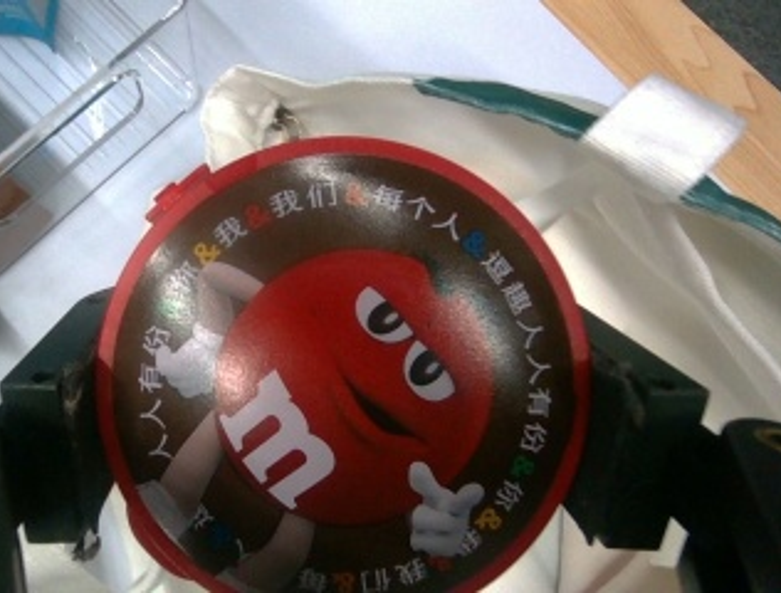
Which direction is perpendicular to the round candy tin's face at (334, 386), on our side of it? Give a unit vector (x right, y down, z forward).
x=0.20, y=0.06, z=-0.98

